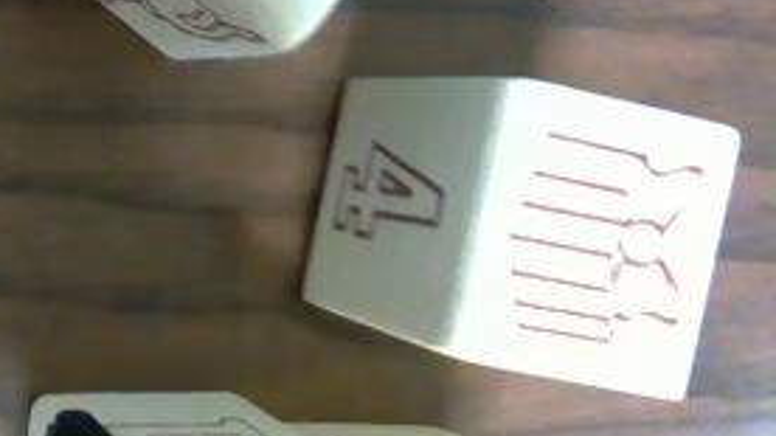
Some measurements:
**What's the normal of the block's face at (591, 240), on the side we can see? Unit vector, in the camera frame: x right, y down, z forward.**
(0.60, 0.15, -0.78)

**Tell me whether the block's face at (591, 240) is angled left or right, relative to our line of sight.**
right

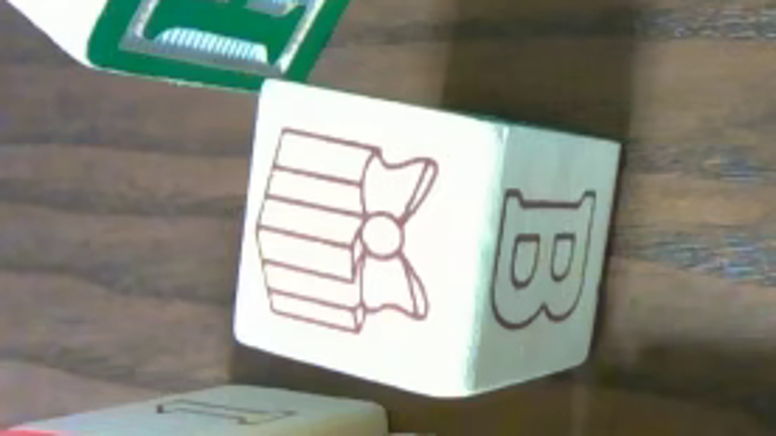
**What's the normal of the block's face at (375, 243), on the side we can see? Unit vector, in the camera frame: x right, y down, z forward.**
(-0.65, 0.02, -0.76)

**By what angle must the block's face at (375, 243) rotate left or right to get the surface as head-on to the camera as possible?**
turn it right by 41 degrees

